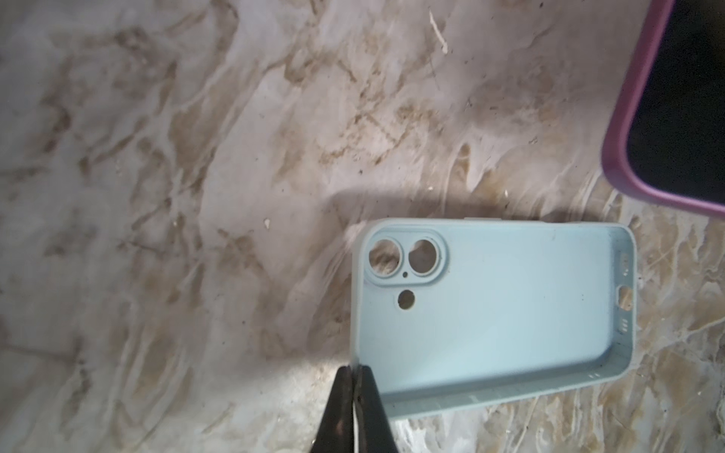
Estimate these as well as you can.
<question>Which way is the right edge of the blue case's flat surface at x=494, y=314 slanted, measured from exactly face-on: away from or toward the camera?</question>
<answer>Away.</answer>
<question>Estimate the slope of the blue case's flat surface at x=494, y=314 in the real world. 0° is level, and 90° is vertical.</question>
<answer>6 deg.</answer>
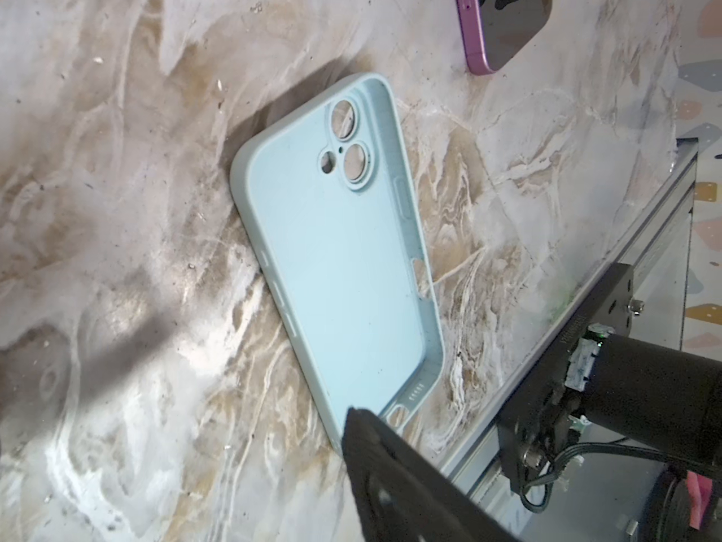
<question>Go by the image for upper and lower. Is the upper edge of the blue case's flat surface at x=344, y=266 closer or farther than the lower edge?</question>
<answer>Closer.</answer>
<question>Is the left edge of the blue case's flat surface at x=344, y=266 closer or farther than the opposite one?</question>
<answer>Closer.</answer>
